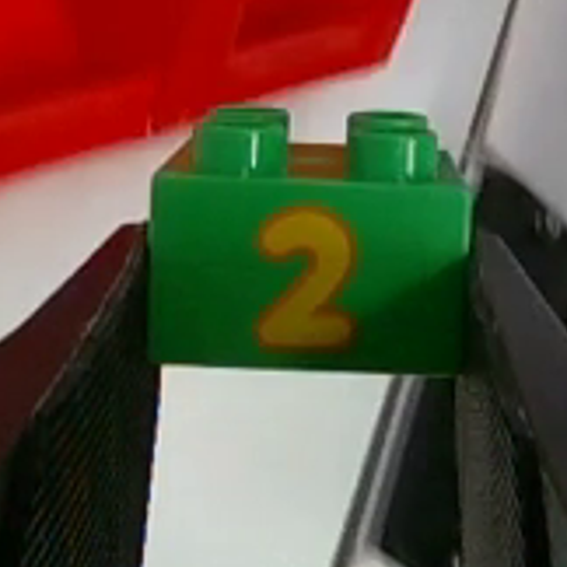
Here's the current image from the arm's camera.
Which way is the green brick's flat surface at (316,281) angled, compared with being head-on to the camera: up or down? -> down
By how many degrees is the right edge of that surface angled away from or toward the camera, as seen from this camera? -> away by 2 degrees
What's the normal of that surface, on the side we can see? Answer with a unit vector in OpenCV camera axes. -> x=0.01, y=0.17, z=-0.99
